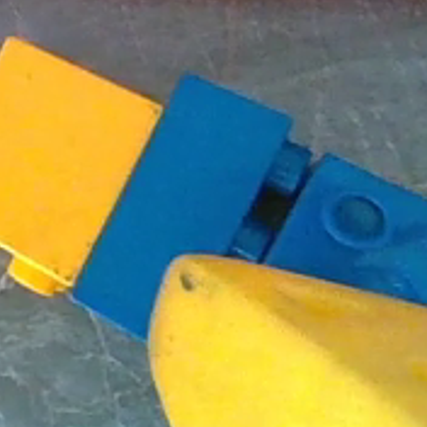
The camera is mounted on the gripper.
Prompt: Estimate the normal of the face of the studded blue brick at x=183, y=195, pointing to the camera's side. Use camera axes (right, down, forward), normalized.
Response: [-0.02, 0.00, -1.00]

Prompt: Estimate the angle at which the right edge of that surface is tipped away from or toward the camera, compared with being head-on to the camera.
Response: 2° toward

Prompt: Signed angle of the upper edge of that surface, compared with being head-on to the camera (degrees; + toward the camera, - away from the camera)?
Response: -1

